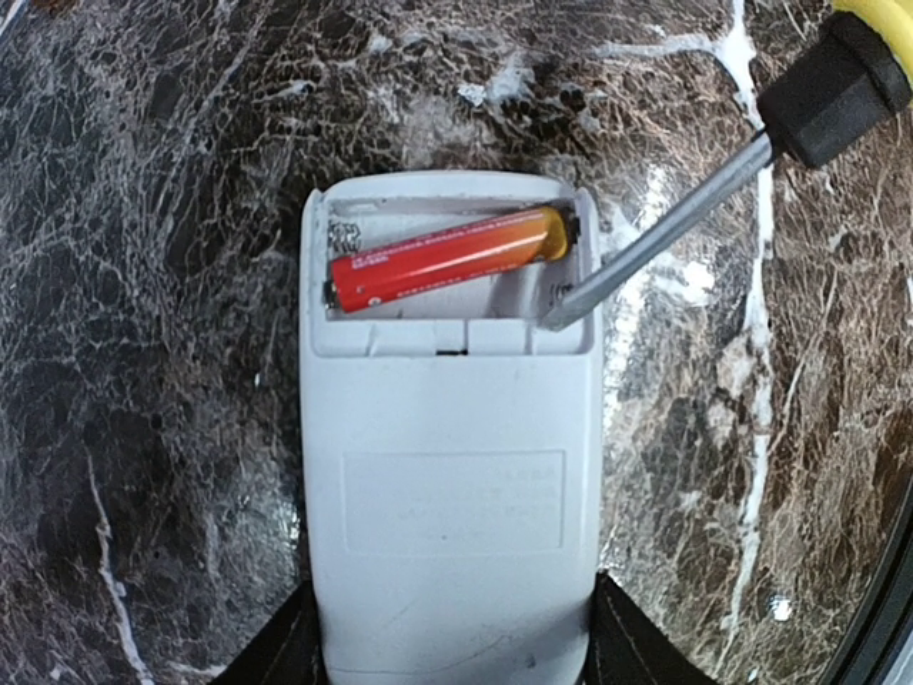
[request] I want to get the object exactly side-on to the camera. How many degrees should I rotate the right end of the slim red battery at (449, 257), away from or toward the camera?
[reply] turn it 6 deg toward the camera
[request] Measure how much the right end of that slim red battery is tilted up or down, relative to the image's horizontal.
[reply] 15 deg up
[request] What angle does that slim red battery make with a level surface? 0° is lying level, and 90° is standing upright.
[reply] 0 deg
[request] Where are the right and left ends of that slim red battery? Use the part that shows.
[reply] (575, 226) and (324, 292)
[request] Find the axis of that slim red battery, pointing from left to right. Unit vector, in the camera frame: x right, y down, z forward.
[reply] [0.96, -0.26, 0.06]
